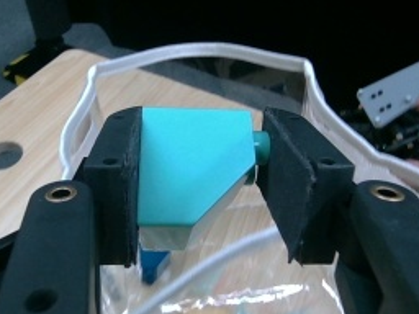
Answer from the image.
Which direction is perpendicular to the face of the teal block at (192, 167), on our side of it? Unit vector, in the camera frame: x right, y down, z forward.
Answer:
x=0.08, y=-0.48, z=-0.87
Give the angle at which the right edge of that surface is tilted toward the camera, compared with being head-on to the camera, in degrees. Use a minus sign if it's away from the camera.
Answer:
-3
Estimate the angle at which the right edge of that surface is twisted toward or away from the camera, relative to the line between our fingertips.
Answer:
1° away from the camera
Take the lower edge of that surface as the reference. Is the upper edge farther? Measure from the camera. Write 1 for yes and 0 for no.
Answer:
1
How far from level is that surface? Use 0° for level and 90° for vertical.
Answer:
13°
